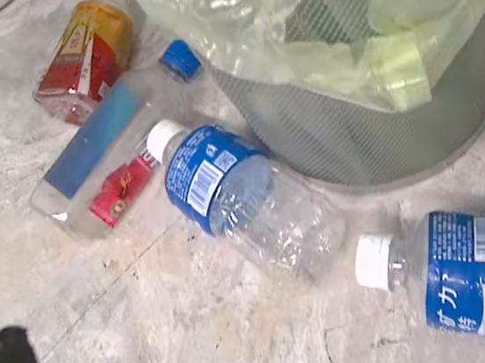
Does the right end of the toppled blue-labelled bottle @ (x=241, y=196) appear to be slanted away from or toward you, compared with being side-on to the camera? toward me
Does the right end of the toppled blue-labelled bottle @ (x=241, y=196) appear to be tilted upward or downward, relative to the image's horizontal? downward
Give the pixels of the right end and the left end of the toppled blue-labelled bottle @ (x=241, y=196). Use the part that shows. (x=333, y=261) and (x=150, y=132)
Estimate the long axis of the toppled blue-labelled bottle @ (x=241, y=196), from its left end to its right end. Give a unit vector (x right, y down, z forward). x=0.74, y=0.48, z=-0.47
